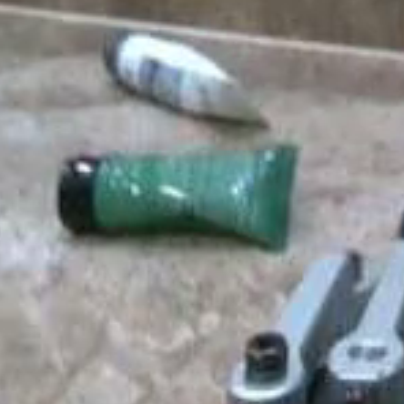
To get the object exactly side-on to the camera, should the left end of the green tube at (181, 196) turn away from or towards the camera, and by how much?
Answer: turn it towards the camera by 18°
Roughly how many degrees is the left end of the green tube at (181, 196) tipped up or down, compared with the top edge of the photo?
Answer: 0°
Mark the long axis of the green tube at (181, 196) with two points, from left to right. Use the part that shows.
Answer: (59, 197) and (294, 195)
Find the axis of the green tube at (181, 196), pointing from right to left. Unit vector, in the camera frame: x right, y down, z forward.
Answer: x=-0.96, y=-0.02, z=0.28
